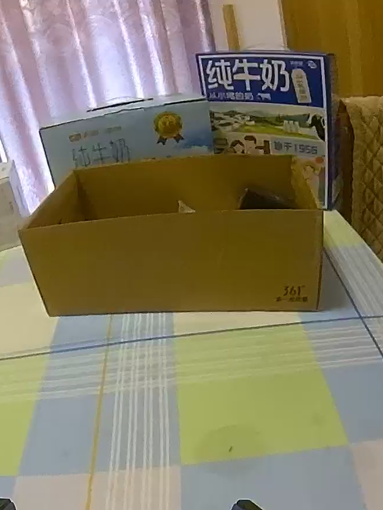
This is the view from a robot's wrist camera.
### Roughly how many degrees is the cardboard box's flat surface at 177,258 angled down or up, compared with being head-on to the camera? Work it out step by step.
Normal (right, down, forward): [-0.07, 0.51, -0.86]
Result: 31° down.

